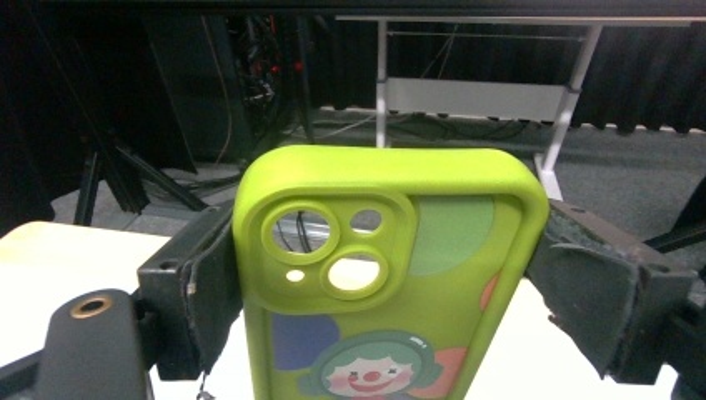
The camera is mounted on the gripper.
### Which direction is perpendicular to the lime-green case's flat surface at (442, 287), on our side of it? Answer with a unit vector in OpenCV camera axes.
(0.12, 0.50, -0.86)

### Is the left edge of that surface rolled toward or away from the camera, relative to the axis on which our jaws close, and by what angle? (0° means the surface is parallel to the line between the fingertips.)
7 degrees toward the camera.

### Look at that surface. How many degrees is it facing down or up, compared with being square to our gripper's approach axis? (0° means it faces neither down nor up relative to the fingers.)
12 degrees down.

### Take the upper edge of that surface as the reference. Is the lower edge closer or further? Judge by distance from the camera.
Further.

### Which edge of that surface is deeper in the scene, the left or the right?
The right edge.

